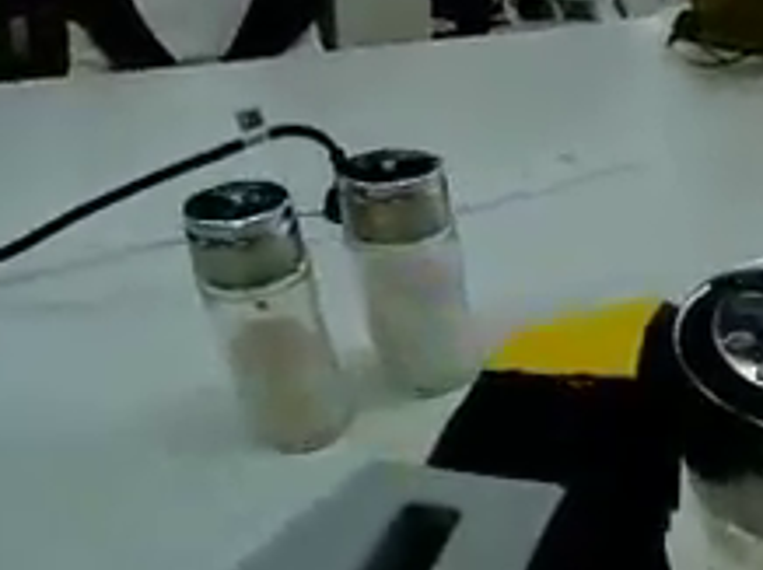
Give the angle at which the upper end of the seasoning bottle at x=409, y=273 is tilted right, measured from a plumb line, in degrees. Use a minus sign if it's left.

2

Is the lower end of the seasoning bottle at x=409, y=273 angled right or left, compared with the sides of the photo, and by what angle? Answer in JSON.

{"direction": "right", "degrees": 11}

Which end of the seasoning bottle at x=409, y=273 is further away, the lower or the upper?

lower

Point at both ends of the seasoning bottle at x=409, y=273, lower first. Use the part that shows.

x=436, y=392 and x=391, y=152

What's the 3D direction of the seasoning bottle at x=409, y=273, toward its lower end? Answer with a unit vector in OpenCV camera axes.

x=0.14, y=0.89, z=0.43

